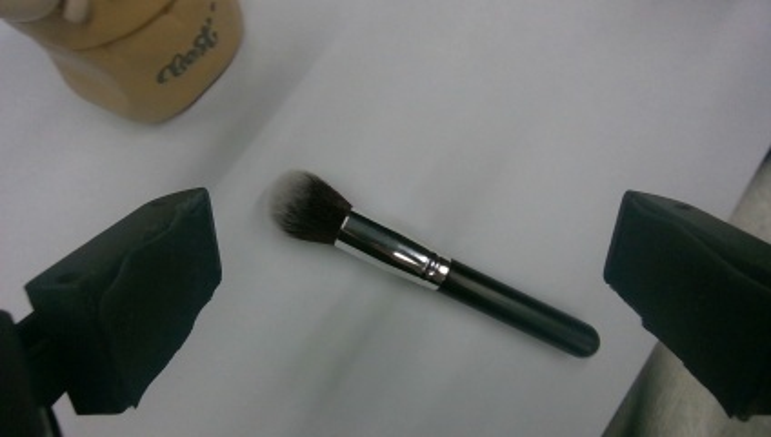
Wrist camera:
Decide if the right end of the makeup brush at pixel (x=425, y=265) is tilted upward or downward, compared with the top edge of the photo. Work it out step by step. Ends: right (x=597, y=348); left (x=272, y=190)
Result: Down
